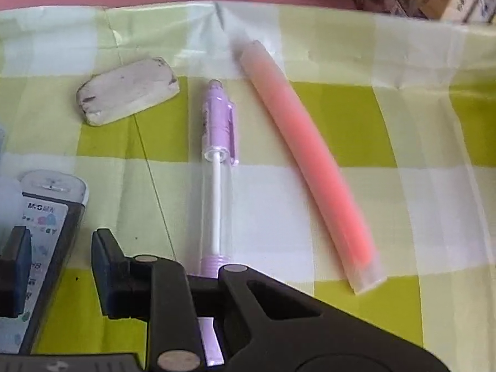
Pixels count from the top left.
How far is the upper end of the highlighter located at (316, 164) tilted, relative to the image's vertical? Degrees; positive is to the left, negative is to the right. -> 28
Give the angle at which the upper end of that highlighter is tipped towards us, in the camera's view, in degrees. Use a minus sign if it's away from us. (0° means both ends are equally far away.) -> -24
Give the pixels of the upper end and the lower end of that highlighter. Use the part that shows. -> (245, 47) and (372, 287)
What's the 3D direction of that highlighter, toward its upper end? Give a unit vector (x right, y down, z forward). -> x=-0.39, y=-0.83, z=0.40
